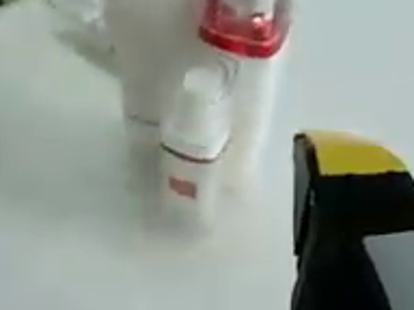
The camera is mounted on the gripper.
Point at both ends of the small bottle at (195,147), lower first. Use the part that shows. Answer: (185,228) and (203,64)
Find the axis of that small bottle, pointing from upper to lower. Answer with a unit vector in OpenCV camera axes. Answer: [-0.07, 0.62, 0.78]
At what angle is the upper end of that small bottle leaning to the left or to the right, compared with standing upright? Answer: Right by 1 degree
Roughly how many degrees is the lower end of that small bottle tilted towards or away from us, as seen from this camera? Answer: Away by 53 degrees
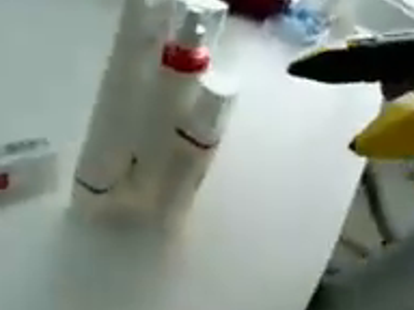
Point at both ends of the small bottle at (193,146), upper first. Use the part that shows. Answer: (225,73) and (159,218)
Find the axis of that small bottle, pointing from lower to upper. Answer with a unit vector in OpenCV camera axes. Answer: [0.40, -0.81, -0.42]
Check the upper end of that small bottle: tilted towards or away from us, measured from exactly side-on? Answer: Towards
